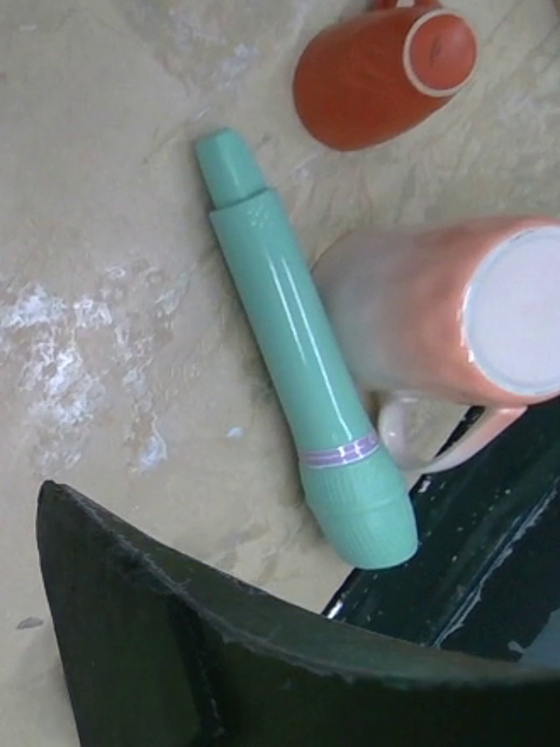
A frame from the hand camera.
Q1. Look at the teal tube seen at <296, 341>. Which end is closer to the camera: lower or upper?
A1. the upper end

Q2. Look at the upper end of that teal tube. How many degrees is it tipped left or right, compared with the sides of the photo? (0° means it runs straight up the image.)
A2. 21 deg left

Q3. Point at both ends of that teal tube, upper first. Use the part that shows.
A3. <215, 132> and <381, 568>

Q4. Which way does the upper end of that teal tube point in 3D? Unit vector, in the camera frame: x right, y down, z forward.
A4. (-0.31, -0.92, -0.25)

